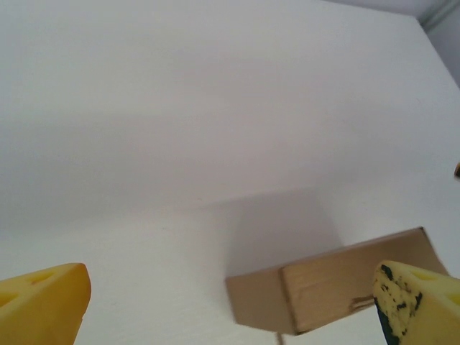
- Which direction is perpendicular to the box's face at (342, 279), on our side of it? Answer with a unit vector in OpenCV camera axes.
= x=0.34, y=-0.38, z=-0.86
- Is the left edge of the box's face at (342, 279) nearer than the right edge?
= yes
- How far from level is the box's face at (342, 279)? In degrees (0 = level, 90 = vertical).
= 1 degree
